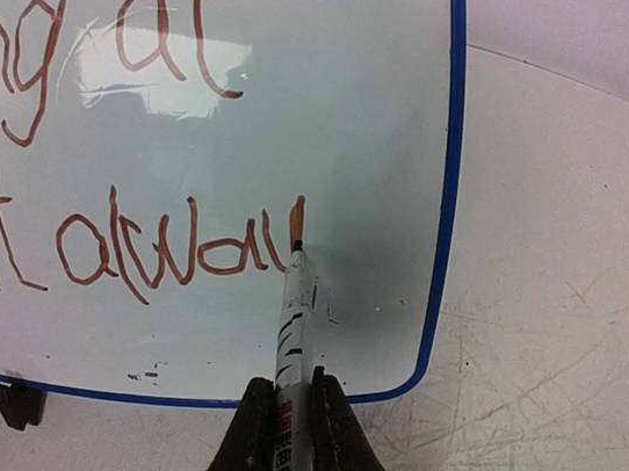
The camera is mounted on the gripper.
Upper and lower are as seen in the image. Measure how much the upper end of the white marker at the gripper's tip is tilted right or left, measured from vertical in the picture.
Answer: 2 degrees right.
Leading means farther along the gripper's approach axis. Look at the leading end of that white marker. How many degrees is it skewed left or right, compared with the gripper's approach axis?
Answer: 2 degrees right.
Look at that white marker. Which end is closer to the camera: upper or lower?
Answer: Lower.
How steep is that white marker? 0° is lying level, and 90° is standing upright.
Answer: 32 degrees.
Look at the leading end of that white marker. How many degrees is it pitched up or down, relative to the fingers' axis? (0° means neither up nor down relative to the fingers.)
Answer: 6 degrees down.
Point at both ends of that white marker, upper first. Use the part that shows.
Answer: column 298, row 241 and column 290, row 470
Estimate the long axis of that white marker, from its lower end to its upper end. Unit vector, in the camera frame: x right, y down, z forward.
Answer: (-0.02, -0.43, 0.90)
